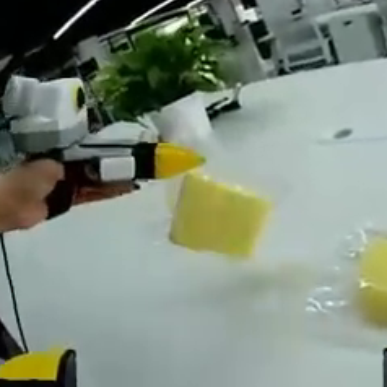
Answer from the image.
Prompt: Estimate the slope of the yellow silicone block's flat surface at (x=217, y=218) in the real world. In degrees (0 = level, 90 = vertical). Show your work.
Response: Normal (right, down, forward): x=0.00, y=0.24, z=-0.97
Up: x=-0.42, y=-0.82, z=-0.40
Result: 79°

